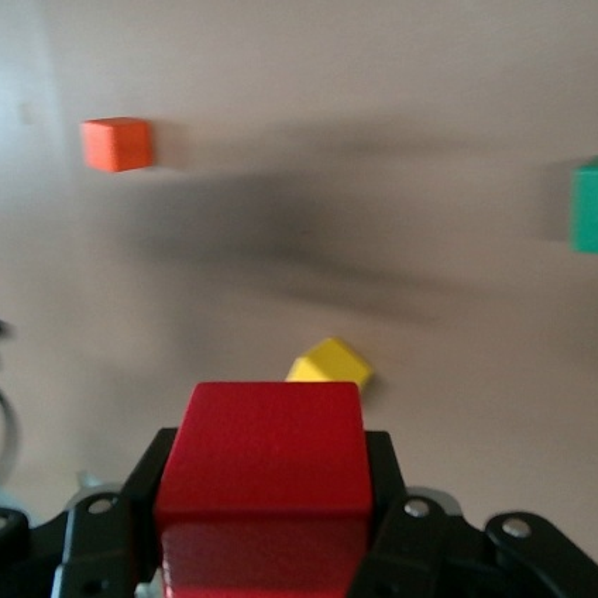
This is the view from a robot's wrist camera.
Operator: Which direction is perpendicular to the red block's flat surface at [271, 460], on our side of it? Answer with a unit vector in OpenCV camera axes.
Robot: (-0.01, -0.89, -0.45)
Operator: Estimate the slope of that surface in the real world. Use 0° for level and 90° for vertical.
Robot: 88 degrees
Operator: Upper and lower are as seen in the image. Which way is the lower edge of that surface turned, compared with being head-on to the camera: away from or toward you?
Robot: toward
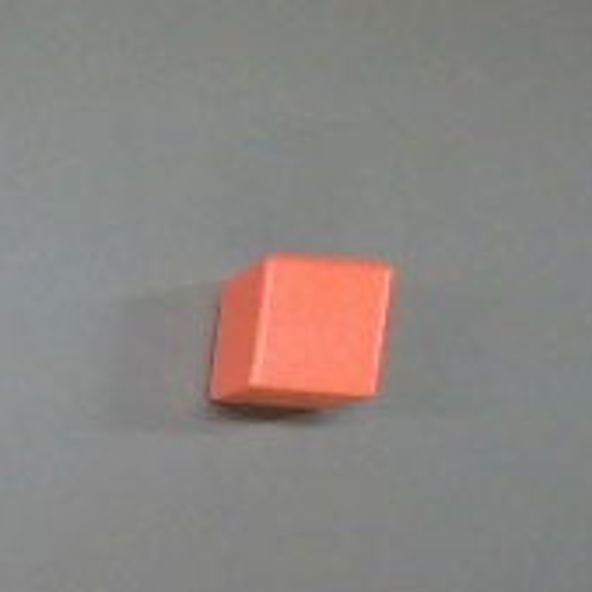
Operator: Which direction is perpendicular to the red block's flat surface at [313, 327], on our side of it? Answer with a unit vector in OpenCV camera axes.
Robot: (0.39, -0.11, -0.92)
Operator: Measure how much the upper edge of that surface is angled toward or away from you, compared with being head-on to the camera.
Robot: 6 degrees away
